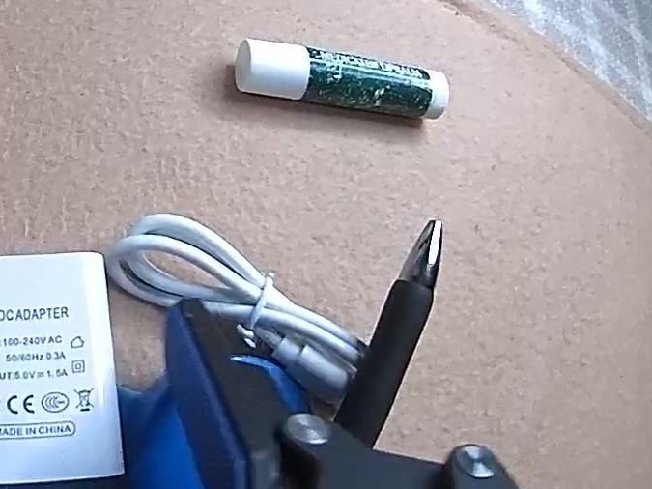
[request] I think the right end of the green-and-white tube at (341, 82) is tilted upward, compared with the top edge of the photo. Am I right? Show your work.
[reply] Ends: right (448, 102); left (233, 65)
Result: No.
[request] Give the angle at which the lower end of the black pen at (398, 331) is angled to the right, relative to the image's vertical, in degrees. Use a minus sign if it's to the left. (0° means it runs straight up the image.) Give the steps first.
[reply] Ends: lower (349, 437); upper (437, 221)
Result: -22
